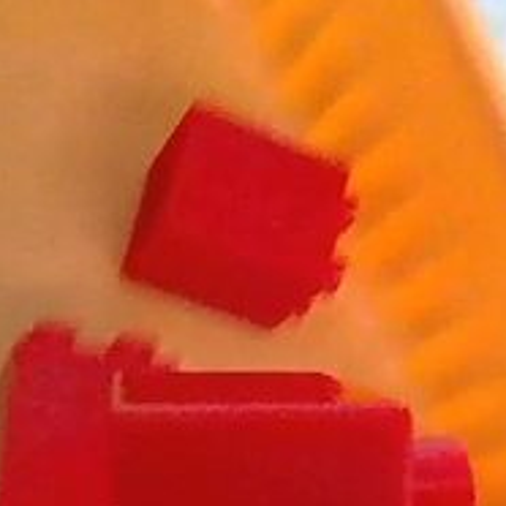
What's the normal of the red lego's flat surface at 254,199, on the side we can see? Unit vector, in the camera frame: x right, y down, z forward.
(0.35, -0.30, -0.89)
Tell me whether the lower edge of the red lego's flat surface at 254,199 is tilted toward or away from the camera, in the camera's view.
toward
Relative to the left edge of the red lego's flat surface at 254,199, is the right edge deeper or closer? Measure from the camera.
deeper
